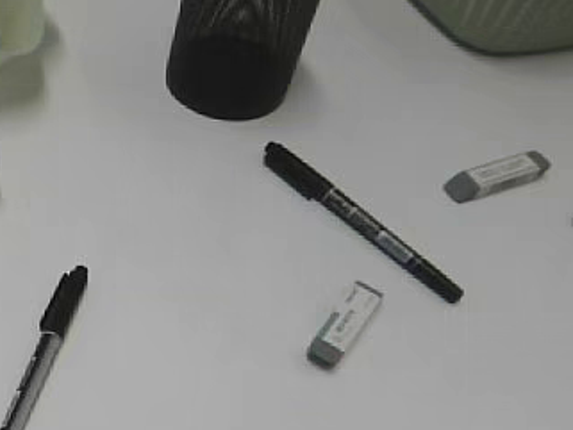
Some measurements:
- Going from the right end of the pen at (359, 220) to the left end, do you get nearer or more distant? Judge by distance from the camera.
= More distant
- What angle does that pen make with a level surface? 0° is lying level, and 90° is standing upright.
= 1 degree
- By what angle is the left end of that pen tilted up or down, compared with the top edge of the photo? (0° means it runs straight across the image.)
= 38 degrees up
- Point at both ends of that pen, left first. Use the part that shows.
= (265, 147) and (460, 298)
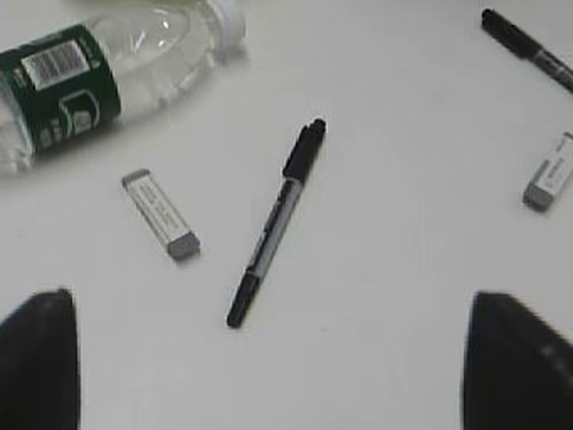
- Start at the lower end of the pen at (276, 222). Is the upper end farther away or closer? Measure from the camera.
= Farther away
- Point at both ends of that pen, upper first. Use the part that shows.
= (319, 119) and (232, 328)
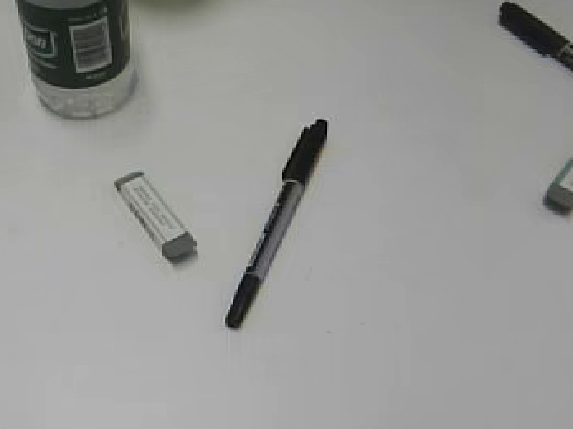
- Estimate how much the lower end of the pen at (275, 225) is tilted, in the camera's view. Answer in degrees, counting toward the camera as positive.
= 37
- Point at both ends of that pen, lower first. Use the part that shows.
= (231, 328) and (321, 119)
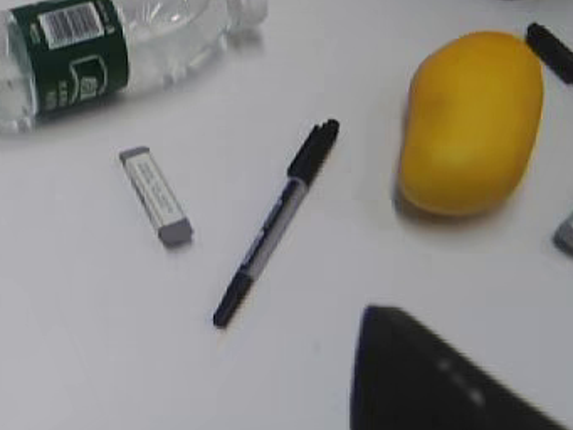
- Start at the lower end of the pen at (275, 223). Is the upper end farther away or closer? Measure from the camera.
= Farther away
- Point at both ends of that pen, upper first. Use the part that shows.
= (333, 119) and (218, 327)
